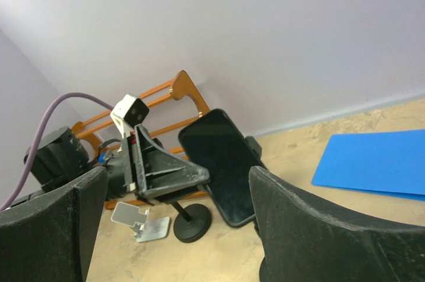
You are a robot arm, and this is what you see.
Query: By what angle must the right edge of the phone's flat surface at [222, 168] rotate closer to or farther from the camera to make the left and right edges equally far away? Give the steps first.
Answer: Normal (right, down, forward): (-0.14, -0.37, -0.92)
Result: Turn it 6° farther from the camera.
